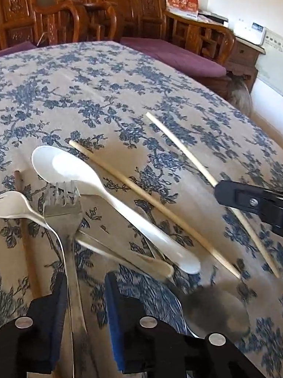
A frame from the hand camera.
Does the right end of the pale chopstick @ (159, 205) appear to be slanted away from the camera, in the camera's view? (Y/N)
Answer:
N
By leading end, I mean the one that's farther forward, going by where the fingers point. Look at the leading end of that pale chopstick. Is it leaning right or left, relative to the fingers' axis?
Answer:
left
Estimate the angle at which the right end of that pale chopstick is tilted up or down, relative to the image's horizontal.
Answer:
38 degrees down
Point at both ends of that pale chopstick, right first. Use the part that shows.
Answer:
(241, 277) and (69, 141)
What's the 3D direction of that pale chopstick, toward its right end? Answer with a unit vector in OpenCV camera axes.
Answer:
(0.77, 0.57, -0.29)
